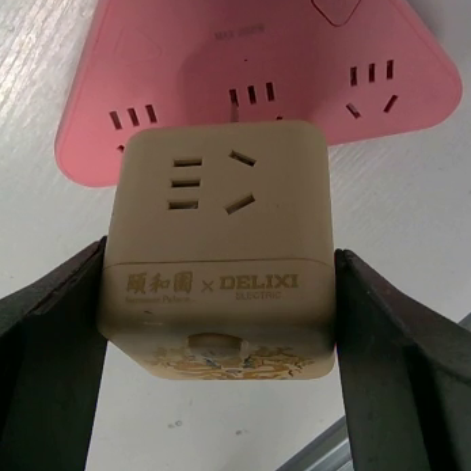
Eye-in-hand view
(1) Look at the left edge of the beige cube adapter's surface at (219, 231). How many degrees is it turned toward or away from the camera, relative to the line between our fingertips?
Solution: 6° away from the camera
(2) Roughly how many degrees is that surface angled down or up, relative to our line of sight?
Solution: 29° up
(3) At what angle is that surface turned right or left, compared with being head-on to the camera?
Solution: 10° left
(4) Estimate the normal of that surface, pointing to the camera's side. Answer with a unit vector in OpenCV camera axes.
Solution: x=-0.13, y=-0.47, z=-0.87
